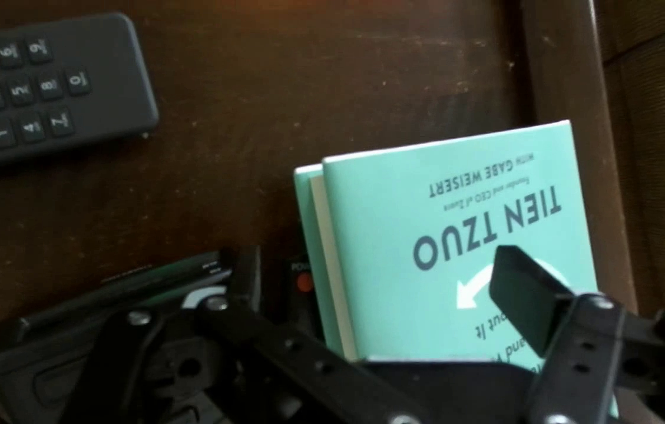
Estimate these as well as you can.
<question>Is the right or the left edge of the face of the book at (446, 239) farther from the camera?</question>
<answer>the right edge</answer>
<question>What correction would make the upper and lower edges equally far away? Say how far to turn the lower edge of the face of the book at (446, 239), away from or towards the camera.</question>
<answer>0 degrees</answer>
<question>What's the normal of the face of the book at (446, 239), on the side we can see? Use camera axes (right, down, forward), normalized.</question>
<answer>x=0.53, y=-0.05, z=-0.85</answer>
